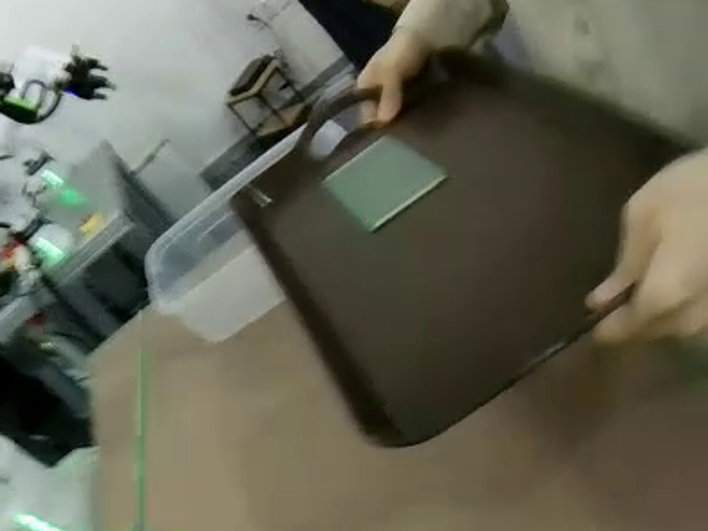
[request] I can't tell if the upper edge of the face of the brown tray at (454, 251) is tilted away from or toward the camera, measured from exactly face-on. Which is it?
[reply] away
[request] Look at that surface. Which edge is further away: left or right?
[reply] left
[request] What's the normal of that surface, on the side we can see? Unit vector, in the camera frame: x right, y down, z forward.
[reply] x=-0.41, y=-0.70, z=-0.59
